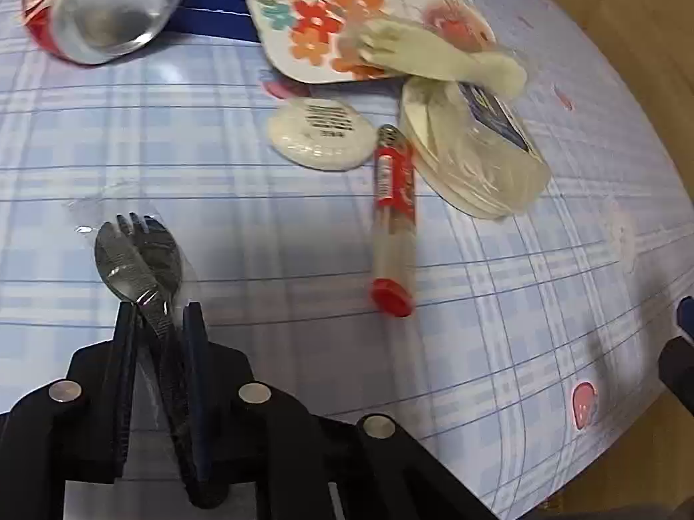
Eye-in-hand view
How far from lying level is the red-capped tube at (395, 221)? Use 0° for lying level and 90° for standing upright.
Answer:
4°.
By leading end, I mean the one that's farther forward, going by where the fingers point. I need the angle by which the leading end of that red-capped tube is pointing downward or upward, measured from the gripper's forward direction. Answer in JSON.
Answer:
{"direction": "up", "degrees": 46}
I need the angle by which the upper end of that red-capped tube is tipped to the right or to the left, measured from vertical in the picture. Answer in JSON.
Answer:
{"direction": "right", "degrees": 2}
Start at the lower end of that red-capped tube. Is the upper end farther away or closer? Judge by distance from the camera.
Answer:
Farther away.
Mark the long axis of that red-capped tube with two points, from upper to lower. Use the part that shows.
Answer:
(393, 125) and (387, 316)
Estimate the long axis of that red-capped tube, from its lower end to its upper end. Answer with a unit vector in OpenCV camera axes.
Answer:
x=0.11, y=-0.89, z=0.44
